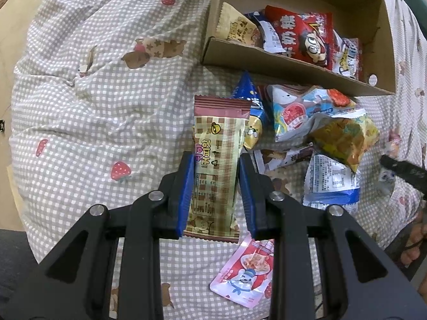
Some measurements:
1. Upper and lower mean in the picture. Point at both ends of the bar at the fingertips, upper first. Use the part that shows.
(x=222, y=97) and (x=211, y=240)
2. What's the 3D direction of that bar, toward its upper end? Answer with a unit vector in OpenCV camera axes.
x=0.08, y=-0.99, z=-0.09
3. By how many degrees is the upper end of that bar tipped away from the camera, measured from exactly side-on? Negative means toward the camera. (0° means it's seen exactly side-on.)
-9
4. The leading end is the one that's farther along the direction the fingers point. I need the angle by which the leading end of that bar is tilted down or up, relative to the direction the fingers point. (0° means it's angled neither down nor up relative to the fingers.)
Up by 65°
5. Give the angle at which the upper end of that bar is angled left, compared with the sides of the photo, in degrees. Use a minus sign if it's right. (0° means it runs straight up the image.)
-5
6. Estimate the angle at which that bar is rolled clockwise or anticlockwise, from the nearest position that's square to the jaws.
Clockwise by 5°
